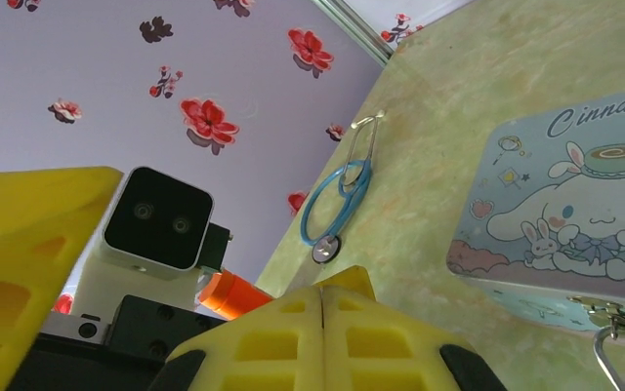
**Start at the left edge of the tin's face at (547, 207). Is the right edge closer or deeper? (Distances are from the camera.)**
closer

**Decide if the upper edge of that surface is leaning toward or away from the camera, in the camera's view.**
away

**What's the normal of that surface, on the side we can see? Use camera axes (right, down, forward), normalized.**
[-0.75, -0.54, -0.38]

